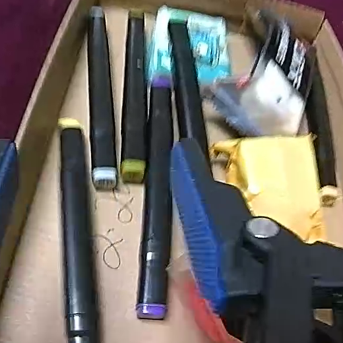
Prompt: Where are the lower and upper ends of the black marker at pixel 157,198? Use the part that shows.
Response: 149,319 and 161,76

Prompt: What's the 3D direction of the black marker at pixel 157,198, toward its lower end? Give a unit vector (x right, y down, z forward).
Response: x=0.00, y=0.86, z=-0.51

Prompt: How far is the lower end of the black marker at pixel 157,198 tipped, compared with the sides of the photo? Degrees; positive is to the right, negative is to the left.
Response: -3

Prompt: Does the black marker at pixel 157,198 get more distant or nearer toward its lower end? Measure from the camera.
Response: Nearer.

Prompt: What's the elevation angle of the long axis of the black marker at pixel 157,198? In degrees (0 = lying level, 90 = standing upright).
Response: 2°.

